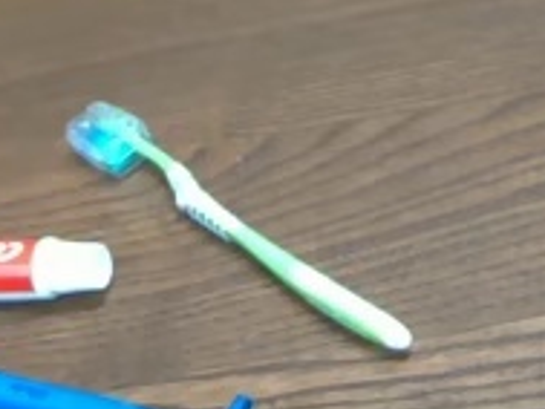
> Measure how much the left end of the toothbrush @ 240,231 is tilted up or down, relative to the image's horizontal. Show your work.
Ends: left 80,111; right 405,355
Result: 37° up
